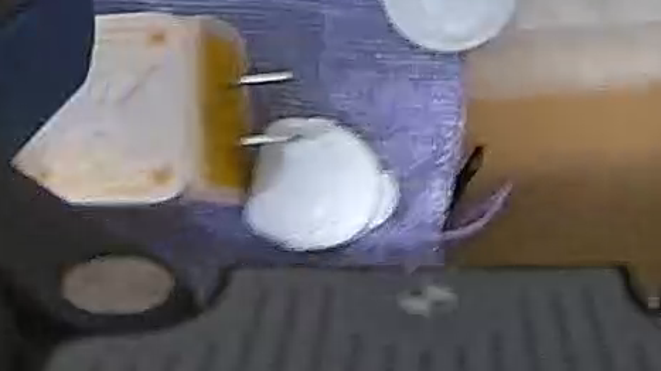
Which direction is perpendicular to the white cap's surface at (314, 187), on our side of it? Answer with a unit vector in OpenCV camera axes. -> [-0.12, -0.09, -0.99]
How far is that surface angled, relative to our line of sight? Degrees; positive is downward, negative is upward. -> -5
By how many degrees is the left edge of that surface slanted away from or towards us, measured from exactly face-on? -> away by 8°
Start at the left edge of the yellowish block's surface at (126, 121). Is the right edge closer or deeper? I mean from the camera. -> closer
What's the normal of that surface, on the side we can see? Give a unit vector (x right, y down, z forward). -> [-0.20, -0.04, -0.98]
